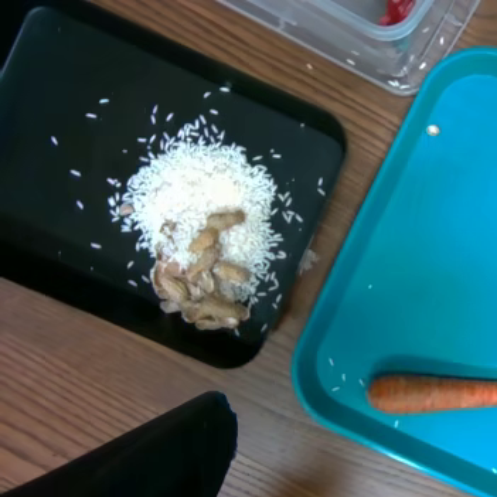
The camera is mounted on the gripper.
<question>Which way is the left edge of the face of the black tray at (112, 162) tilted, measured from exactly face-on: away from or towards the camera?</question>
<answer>away from the camera</answer>
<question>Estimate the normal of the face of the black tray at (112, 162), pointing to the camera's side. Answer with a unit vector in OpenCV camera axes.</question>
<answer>(-0.37, 0.01, -0.93)</answer>
